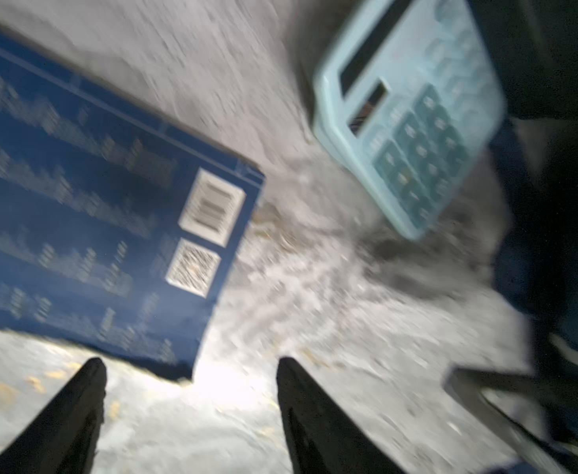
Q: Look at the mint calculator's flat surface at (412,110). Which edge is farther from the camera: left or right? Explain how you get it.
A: Normal (right, down, forward): [0.57, 0.25, -0.79]
Result: Right
